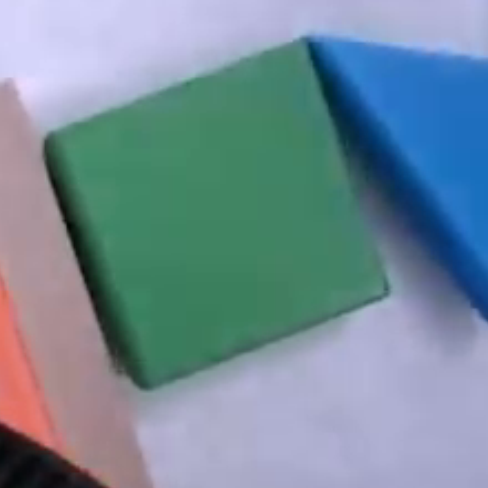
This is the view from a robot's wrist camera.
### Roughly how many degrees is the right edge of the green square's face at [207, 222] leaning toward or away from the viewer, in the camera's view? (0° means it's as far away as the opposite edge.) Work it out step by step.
Normal (right, down, forward): (0.30, 0.08, -0.95)
Result: away by 16 degrees

